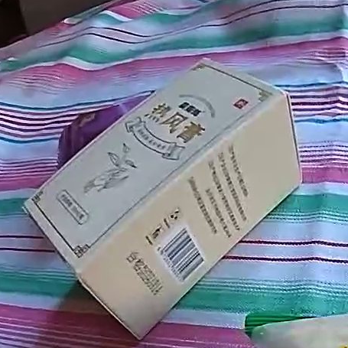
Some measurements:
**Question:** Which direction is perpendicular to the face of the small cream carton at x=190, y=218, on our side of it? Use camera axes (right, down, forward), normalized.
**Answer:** (0.57, 0.37, -0.73)

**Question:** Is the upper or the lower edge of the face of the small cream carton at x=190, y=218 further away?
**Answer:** the lower edge

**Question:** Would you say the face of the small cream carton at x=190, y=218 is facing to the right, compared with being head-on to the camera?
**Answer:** yes

